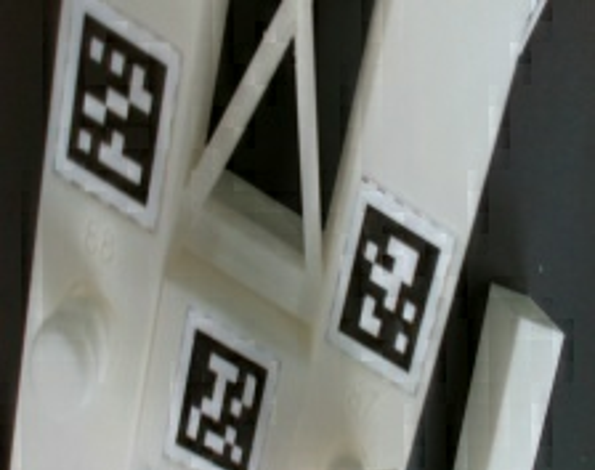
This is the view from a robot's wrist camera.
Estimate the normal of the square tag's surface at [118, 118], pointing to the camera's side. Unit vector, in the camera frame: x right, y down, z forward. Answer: (-0.01, 0.21, -0.98)
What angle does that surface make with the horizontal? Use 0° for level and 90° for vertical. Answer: 1 degree
